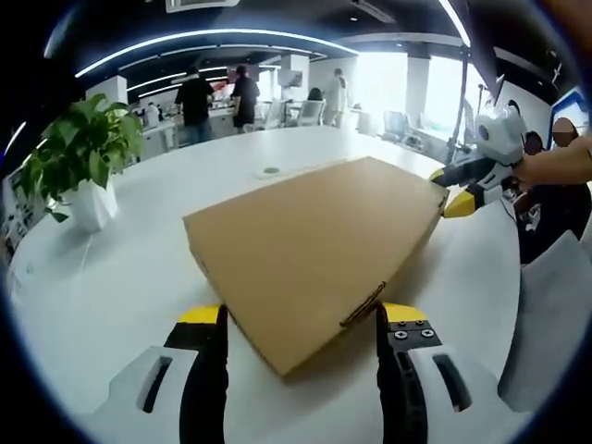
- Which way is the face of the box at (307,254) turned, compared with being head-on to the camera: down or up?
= Up
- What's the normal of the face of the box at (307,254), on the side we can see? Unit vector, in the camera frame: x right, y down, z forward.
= x=0.02, y=-0.79, z=-0.61
